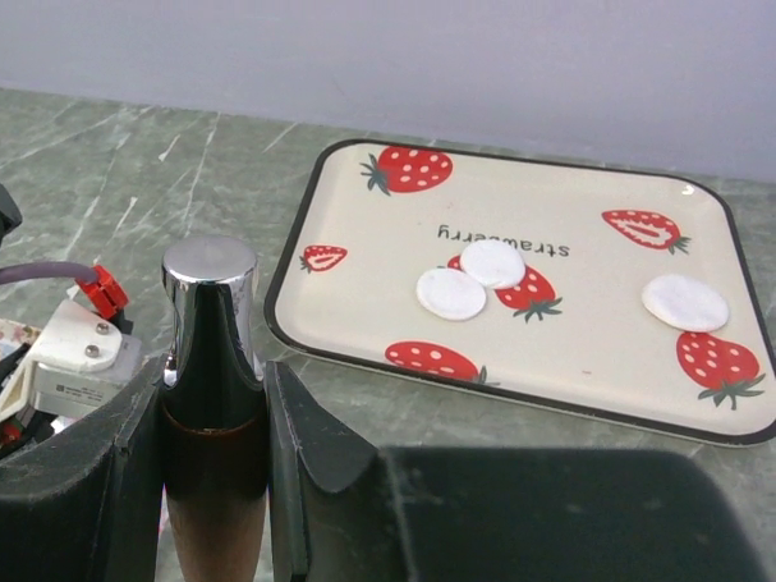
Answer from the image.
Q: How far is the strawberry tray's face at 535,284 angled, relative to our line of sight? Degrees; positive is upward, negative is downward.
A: 42
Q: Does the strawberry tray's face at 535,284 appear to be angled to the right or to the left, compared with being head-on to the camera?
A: Right
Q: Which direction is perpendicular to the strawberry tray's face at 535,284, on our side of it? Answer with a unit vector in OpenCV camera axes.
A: x=0.11, y=-0.64, z=-0.76
